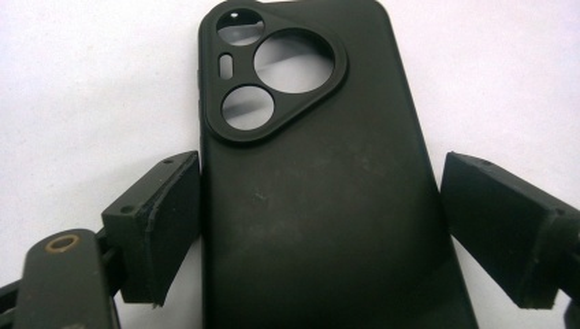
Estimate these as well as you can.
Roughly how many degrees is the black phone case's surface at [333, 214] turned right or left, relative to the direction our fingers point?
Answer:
1° right
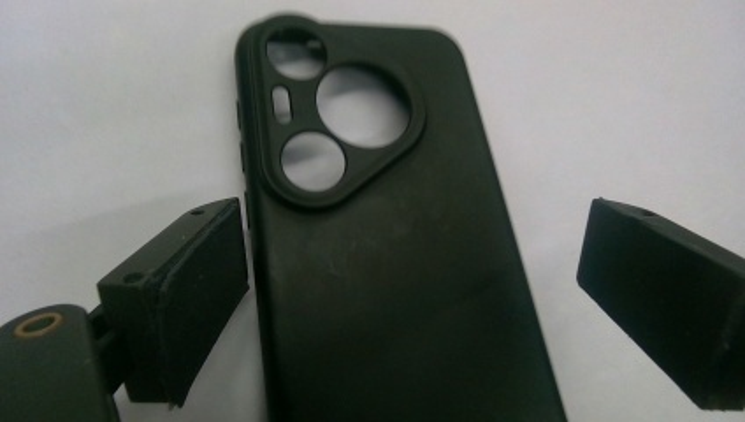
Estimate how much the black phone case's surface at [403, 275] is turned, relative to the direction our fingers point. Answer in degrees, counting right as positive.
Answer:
16
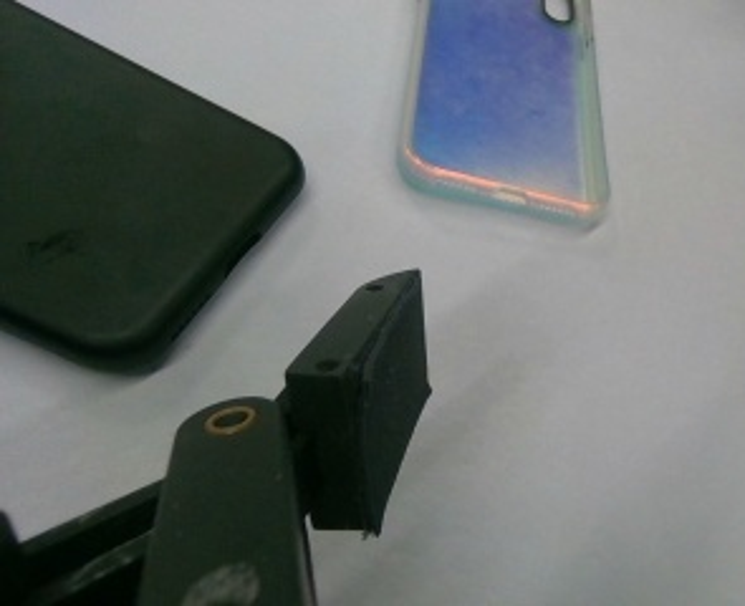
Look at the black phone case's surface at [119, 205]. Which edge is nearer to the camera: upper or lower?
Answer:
lower
